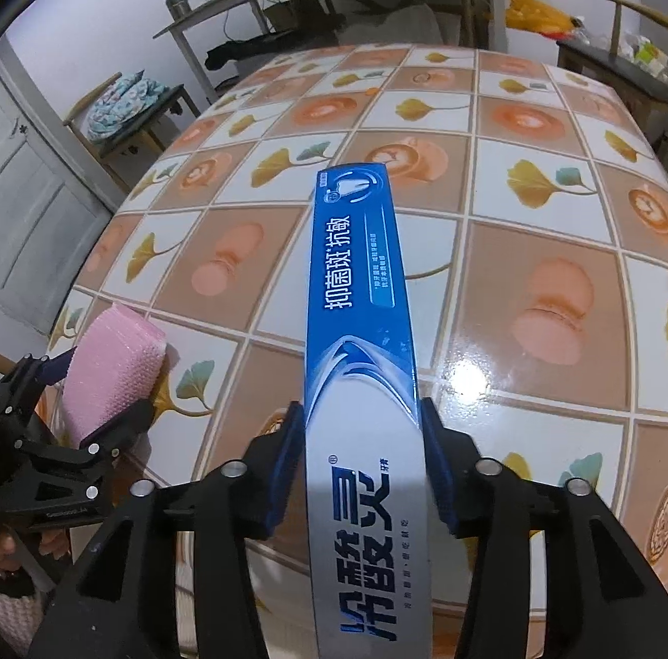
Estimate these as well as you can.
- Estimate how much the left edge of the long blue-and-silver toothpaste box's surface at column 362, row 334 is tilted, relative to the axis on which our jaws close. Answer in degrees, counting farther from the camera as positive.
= 5
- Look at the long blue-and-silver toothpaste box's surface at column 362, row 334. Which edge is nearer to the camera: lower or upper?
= Lower.
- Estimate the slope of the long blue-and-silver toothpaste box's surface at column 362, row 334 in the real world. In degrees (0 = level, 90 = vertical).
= 6 degrees.
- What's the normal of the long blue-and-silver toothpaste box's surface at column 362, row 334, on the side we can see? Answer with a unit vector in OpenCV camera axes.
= (-0.18, -0.39, -0.91)
